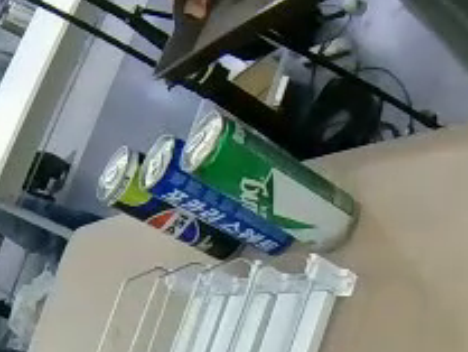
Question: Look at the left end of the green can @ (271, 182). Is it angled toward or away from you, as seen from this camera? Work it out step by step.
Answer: Ends: left (191, 132); right (348, 235)
Axis, right to left (right, down, forward): x=-0.79, y=-0.50, z=-0.36
Result: toward me

